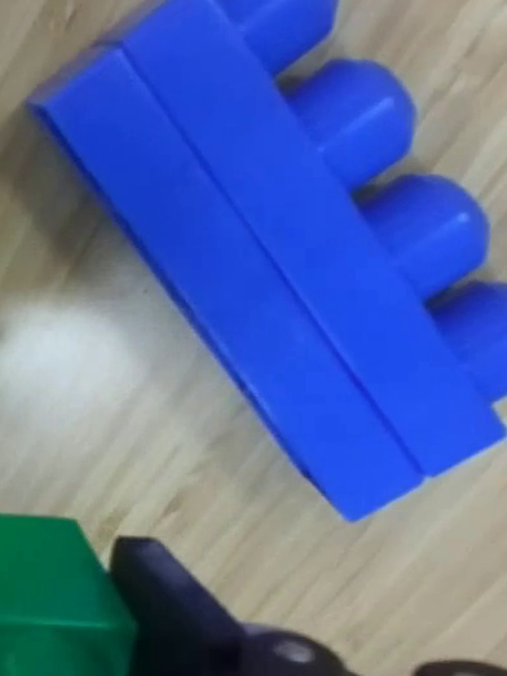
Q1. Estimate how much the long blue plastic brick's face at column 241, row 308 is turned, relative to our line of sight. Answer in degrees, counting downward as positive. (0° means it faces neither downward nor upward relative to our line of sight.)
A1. 16

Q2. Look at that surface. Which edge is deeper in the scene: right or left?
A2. right

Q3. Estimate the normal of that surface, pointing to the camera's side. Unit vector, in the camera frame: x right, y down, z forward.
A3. [0.29, 0.29, -0.91]

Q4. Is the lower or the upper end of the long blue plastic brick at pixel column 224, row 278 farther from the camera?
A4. lower

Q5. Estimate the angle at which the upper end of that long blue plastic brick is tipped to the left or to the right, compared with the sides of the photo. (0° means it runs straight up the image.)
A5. left by 35 degrees

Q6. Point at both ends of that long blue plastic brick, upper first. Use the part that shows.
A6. column 72, row 63 and column 384, row 505

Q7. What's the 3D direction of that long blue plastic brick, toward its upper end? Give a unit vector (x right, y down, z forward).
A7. [-0.50, -0.77, -0.41]

